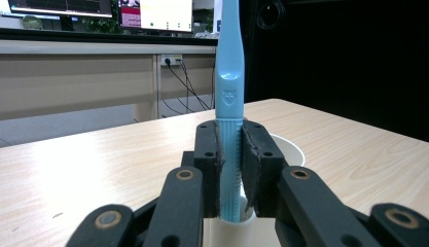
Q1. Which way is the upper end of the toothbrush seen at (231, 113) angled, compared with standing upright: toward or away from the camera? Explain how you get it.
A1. Ends: upper (231, 0); lower (230, 221)
Axis, lower to upper (right, down, forward): x=-0.01, y=-0.99, z=-0.16
Up: x=0.06, y=-0.92, z=-0.38
Result: away from the camera

